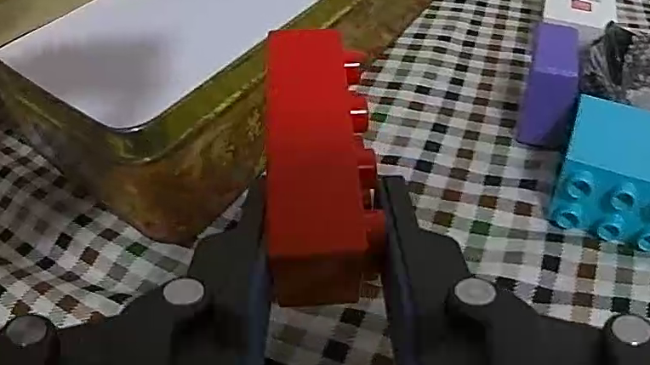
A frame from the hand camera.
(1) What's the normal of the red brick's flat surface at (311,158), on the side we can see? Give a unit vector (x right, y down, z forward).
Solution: x=-0.03, y=-0.58, z=-0.82
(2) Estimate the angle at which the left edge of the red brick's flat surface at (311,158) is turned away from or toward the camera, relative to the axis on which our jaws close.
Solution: away from the camera by 2 degrees
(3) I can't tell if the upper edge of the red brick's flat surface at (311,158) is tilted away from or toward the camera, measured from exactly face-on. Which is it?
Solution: away from the camera
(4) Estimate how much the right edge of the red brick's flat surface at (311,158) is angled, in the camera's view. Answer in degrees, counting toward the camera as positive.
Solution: 3
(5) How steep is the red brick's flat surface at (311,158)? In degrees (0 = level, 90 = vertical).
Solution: 9 degrees
